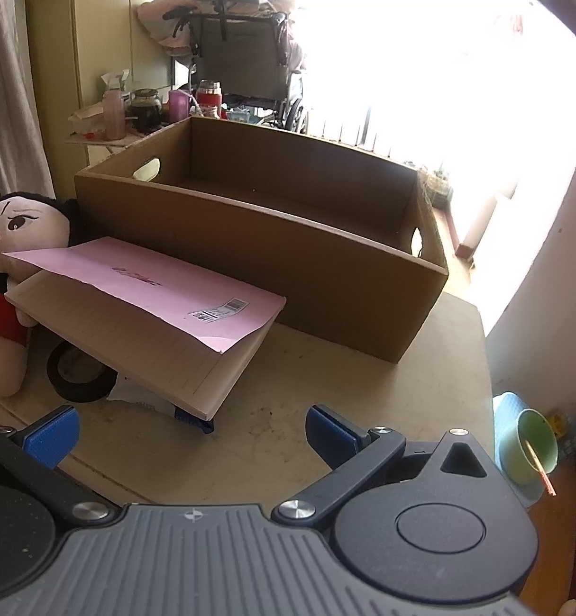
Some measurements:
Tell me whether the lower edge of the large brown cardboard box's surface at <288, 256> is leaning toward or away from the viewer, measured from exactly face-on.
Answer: Away from the viewer
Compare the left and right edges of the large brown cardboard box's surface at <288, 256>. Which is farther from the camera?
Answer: The left edge
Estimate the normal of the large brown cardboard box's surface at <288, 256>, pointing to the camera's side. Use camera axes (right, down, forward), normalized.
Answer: (-0.24, 0.62, -0.75)
